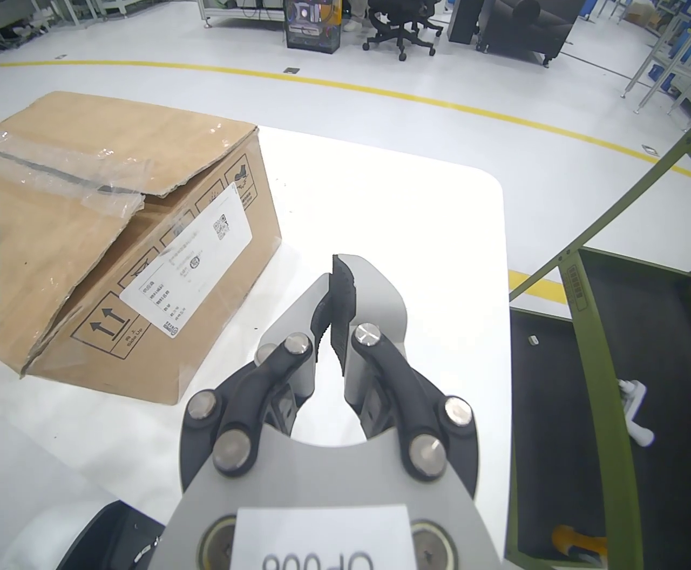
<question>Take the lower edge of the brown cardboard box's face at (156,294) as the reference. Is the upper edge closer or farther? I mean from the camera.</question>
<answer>closer</answer>
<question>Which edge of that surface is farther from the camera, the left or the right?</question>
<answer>the right edge</answer>
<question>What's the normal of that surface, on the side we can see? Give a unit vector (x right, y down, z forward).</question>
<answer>x=0.93, y=0.33, z=-0.15</answer>
